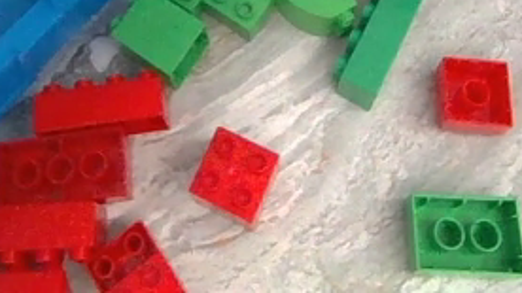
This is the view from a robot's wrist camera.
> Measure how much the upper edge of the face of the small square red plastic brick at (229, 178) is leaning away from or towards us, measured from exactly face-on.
Away by 6 deg.
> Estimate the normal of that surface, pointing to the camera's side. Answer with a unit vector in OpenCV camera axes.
x=-0.02, y=-0.14, z=-0.99
